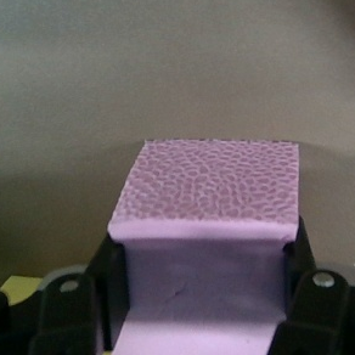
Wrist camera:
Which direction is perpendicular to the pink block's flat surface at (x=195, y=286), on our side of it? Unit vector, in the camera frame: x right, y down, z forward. x=-0.18, y=0.38, z=-0.91
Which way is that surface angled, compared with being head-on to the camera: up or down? down
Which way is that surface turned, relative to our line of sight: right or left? left
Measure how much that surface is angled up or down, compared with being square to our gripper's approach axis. 3 deg down
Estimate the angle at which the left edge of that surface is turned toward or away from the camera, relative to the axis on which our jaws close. 4 deg away
